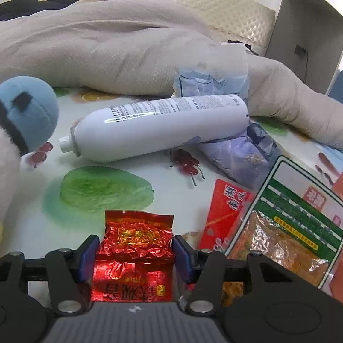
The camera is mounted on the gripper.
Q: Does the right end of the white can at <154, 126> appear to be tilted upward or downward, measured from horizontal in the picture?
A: up
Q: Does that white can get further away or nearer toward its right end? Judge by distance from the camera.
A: further away
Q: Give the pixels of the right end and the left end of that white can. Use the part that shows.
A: <248, 113> and <61, 147>
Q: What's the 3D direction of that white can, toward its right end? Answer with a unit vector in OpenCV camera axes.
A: x=0.90, y=-0.23, z=0.37
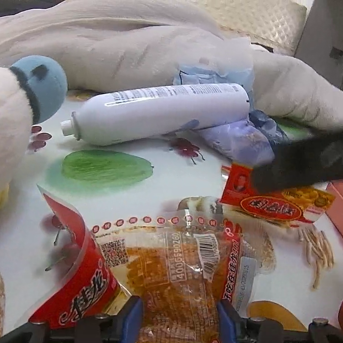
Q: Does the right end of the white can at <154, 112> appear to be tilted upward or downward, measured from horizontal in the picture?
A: up
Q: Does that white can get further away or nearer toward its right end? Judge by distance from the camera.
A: further away
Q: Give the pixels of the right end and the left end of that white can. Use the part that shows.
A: <249, 102> and <62, 130>
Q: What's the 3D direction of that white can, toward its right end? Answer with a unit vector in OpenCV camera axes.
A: x=0.90, y=-0.21, z=0.37
